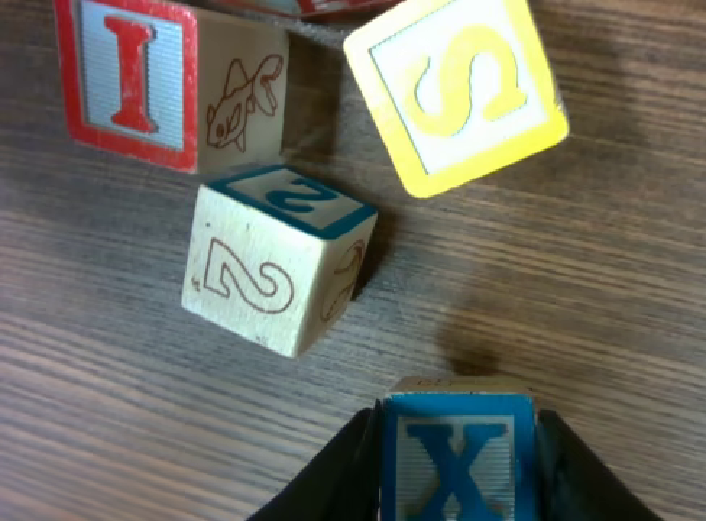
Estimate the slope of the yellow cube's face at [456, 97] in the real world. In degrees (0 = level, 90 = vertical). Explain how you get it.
Normal (right, down, forward): (-0.41, 0.35, -0.84)
Up: (-0.40, 0.34, -0.85)
Result: 1 degree
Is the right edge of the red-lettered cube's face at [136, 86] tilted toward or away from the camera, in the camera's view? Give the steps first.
Normal (right, down, forward): (-0.40, 0.33, -0.86)
Result: Toward the camera
